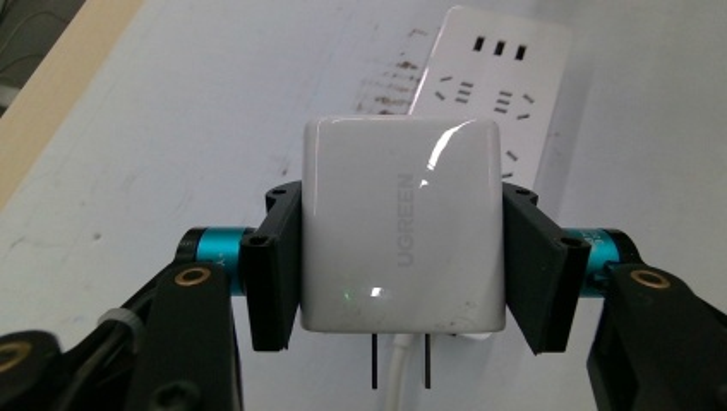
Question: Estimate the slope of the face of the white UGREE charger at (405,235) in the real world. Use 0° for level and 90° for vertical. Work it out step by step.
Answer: Normal (right, down, forward): (-0.04, 0.00, -1.00)
Up: (-0.13, -0.32, -0.94)
Result: 19°

